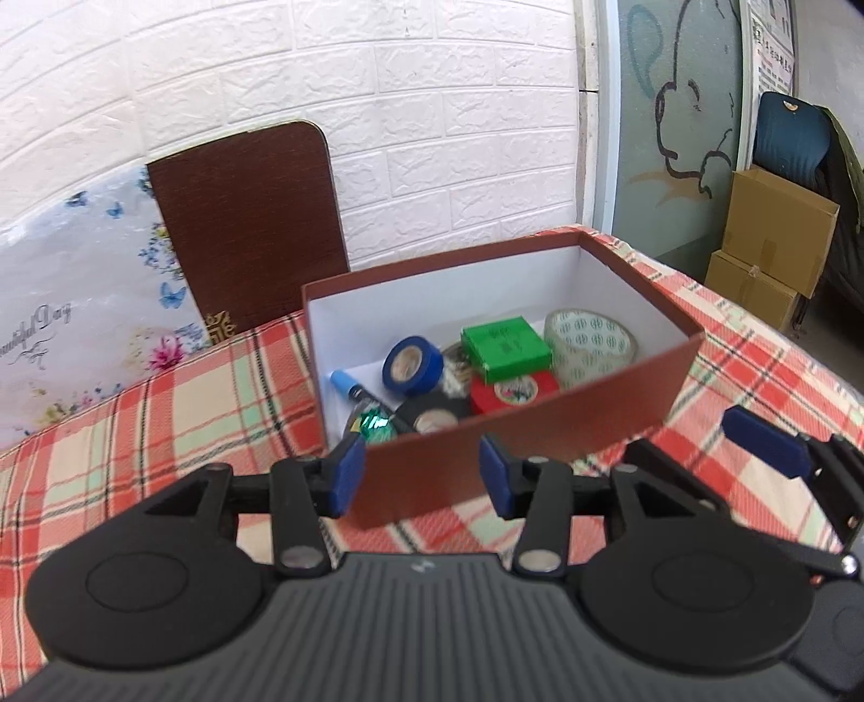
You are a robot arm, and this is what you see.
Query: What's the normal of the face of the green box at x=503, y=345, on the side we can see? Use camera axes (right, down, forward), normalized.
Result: (-0.02, -0.77, -0.64)
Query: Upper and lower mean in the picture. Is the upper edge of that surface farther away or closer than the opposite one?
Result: farther away
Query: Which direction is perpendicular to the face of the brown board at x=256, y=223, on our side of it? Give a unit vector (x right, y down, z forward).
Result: (0.52, 0.46, -0.72)
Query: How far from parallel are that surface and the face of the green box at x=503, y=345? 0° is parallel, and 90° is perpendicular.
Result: 85 degrees
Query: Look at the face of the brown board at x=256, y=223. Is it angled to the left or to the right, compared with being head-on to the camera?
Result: right
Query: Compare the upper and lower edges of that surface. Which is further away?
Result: lower
